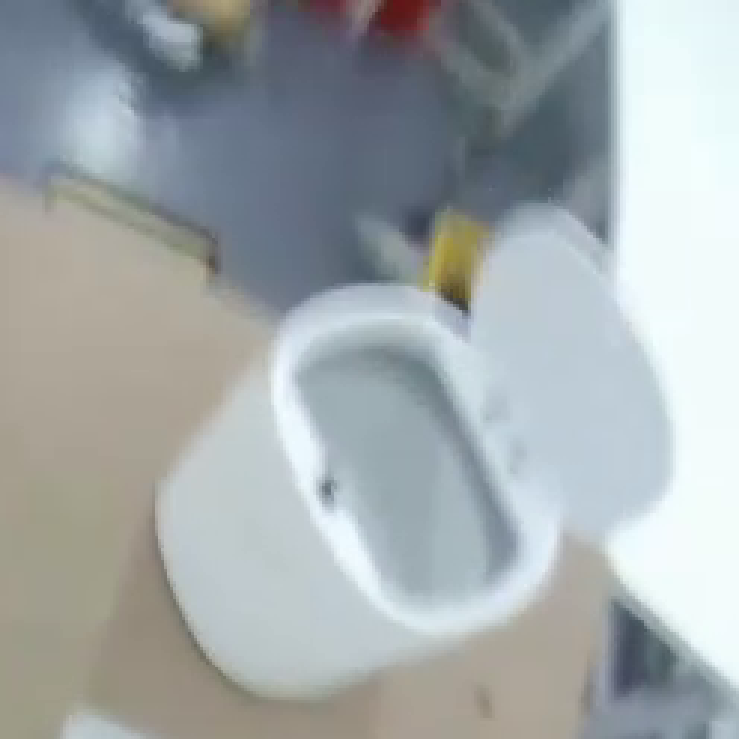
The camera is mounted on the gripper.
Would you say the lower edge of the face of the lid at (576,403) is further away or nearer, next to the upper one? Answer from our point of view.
Further away

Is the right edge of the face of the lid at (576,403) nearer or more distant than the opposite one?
Nearer

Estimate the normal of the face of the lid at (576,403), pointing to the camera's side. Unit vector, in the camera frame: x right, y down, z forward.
[-0.73, 0.27, -0.62]

